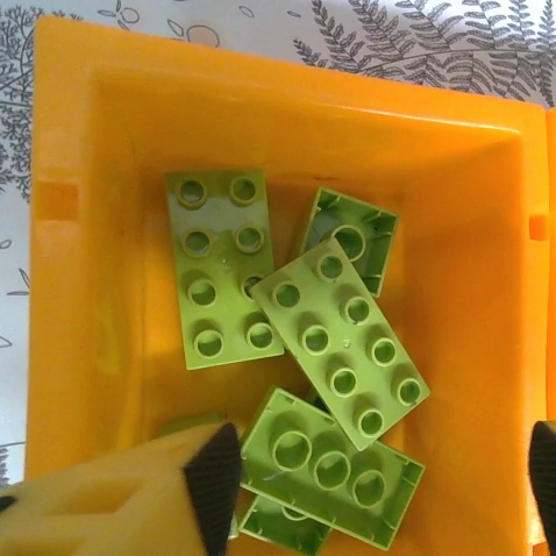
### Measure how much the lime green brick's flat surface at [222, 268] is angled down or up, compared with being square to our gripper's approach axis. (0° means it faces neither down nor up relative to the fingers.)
Up by 26°.

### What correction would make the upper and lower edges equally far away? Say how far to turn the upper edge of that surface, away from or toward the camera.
Turn it toward the camera by 2°.

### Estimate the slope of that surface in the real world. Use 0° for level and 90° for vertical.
1°.

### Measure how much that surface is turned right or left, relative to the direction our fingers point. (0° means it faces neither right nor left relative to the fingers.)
Right by 24°.

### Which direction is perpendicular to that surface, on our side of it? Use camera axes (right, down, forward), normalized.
(0.16, -0.01, -0.99)

